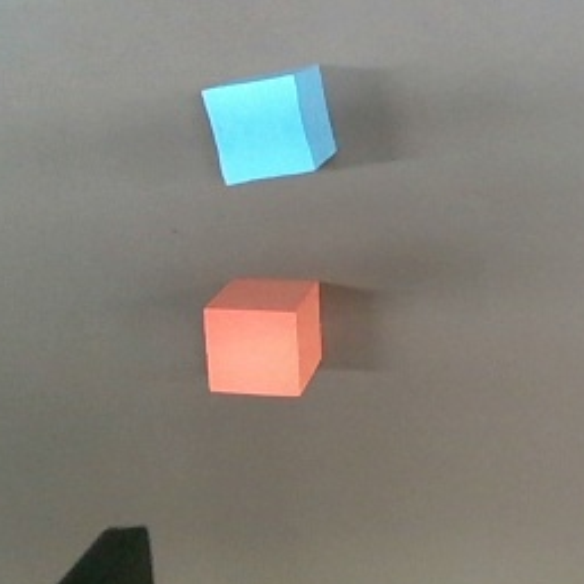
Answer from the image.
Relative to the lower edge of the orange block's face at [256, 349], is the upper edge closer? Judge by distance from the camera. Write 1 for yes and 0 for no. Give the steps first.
Normal (right, down, forward): [-0.32, 0.32, -0.89]
Result: 1
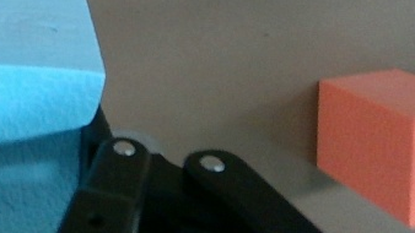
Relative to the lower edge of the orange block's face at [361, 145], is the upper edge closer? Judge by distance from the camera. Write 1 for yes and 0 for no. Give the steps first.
Normal (right, down, forward): [-0.85, 0.13, -0.51]
Result: 1
